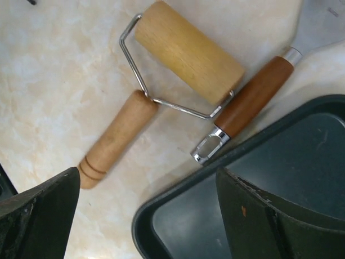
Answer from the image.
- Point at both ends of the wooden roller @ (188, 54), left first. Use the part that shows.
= (143, 13) and (230, 92)
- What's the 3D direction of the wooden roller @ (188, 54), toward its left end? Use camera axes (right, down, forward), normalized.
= (-0.73, -0.68, 0.00)
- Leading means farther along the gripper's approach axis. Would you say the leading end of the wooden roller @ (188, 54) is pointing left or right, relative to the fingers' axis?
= left
